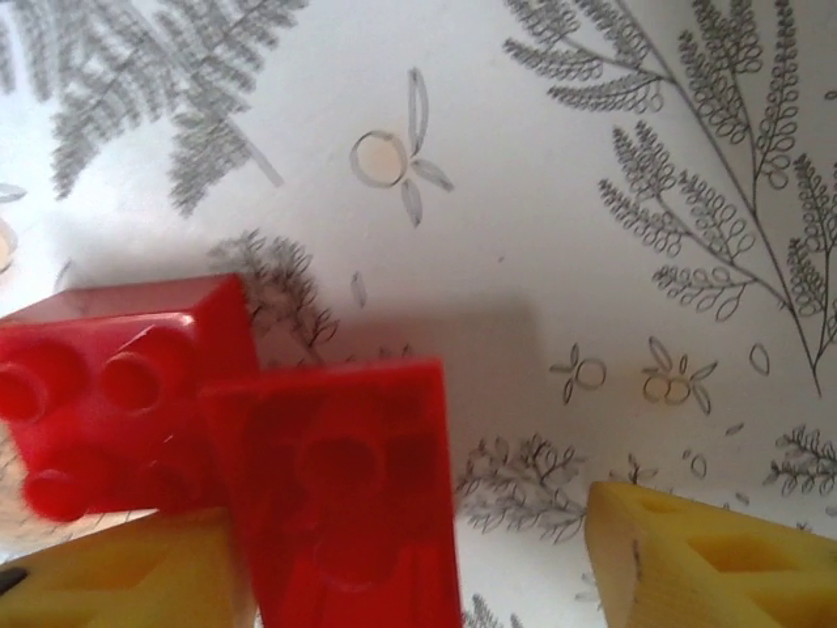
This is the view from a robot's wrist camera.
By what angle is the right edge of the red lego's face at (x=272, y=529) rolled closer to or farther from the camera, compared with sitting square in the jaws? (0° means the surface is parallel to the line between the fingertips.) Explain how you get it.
Normal (right, down, forward): x=0.02, y=0.29, z=-0.96
Line between the fingertips: x=1.00, y=-0.02, z=-0.01
Result: farther by 1°
